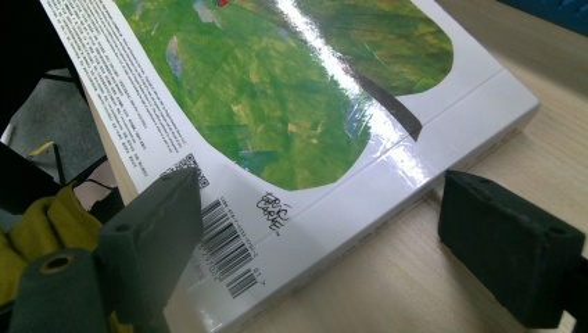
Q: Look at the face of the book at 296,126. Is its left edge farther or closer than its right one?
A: farther
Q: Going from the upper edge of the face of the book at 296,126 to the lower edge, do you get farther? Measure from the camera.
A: no
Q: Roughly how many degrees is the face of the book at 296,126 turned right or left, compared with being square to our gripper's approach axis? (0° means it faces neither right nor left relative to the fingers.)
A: 12 degrees left
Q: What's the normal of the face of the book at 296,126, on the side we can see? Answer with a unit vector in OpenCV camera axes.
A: [-0.16, -0.33, -0.93]
